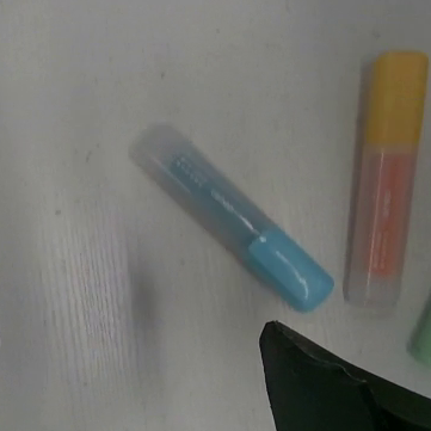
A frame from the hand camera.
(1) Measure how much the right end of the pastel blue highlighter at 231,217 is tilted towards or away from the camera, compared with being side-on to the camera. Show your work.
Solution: Ends: right 322,302; left 141,134
Axis, left to right (right, down, forward): [0.73, 0.68, -0.11]
Result: Towards the camera by 5 degrees.
